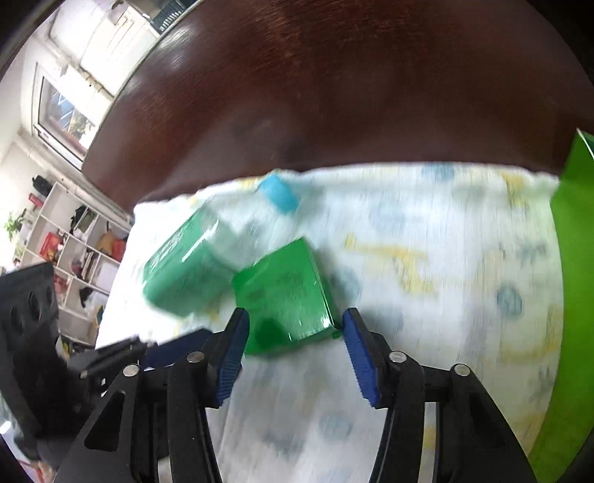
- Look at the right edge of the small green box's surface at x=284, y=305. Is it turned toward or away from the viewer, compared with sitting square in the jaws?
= Toward
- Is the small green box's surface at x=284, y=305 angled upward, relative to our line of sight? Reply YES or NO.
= YES
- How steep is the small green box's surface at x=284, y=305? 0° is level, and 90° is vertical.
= 5 degrees
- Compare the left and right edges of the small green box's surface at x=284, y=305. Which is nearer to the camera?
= The right edge
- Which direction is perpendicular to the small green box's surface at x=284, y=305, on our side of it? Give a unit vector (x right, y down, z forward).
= x=-0.43, y=-0.39, z=-0.81
